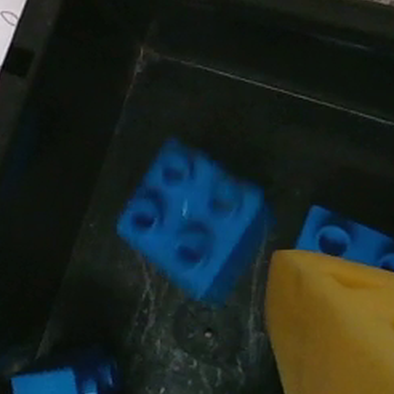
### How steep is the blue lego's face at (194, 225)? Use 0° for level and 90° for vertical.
7 degrees.

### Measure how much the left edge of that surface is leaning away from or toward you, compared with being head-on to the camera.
0 degrees.

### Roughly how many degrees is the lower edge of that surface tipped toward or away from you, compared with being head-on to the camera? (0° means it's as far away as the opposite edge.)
1 degree toward me.

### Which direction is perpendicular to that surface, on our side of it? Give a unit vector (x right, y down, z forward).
x=0.00, y=-0.05, z=-1.00

